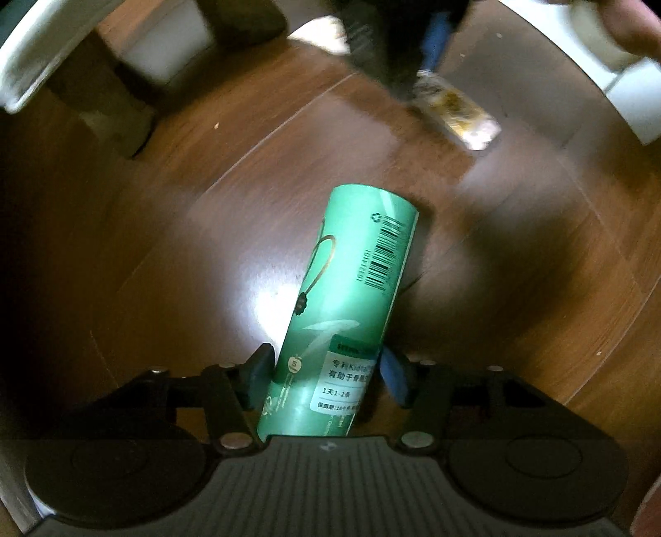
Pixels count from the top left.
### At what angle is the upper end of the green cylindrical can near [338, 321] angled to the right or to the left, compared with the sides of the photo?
19° right.

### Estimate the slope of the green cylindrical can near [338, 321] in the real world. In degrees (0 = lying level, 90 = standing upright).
4°.

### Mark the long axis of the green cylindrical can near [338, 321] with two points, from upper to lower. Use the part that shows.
[381, 188] and [292, 451]

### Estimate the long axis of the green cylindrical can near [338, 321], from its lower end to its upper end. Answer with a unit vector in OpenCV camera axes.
x=0.32, y=-0.94, z=0.09

